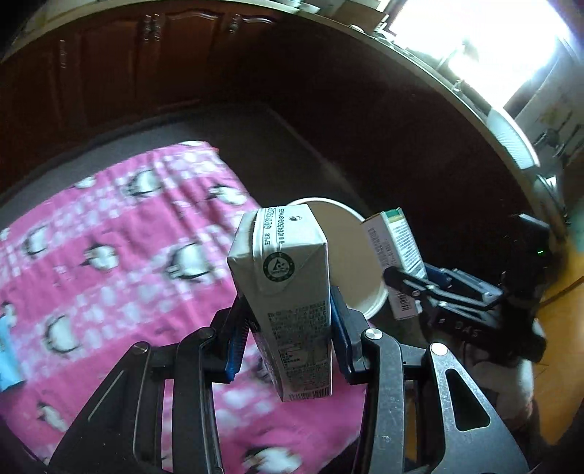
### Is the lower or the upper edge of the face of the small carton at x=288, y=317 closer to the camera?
Upper

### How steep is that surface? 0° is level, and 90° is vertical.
53°

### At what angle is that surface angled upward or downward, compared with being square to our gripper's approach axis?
Down by 7°

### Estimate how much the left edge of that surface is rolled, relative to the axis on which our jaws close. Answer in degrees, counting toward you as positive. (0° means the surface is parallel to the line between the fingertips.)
4

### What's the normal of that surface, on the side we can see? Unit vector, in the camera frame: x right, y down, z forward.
[0.10, 0.38, -0.92]

